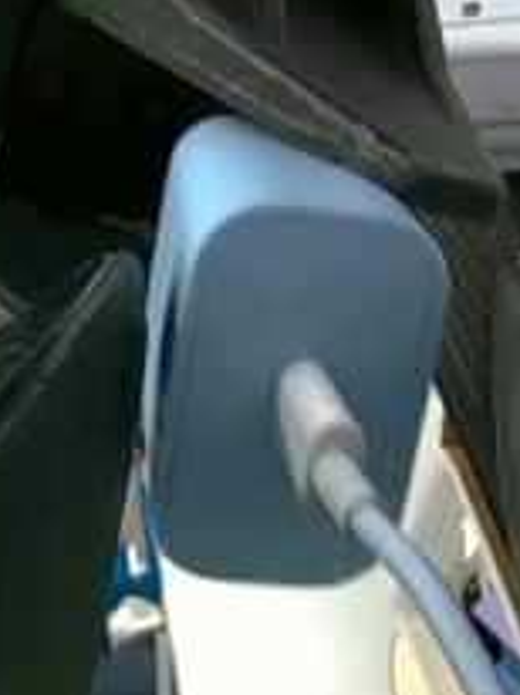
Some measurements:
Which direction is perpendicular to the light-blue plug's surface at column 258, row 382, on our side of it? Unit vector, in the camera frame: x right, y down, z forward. x=0.09, y=0.34, z=-0.94
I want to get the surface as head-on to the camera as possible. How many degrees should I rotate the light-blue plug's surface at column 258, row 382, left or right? Turn it left by 6°
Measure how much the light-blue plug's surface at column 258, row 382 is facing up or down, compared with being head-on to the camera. Down by 22°
